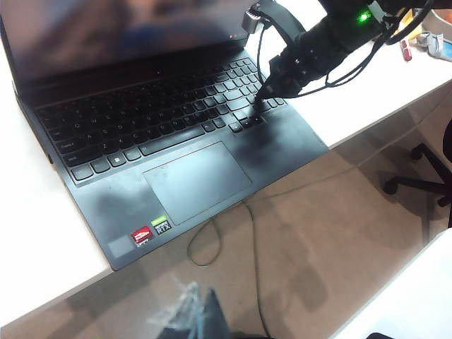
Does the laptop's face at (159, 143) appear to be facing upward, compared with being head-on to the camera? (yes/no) Yes.
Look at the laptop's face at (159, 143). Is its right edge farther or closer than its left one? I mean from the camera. Farther.
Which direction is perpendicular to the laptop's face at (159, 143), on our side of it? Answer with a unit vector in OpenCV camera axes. (0.32, -0.50, -0.80)
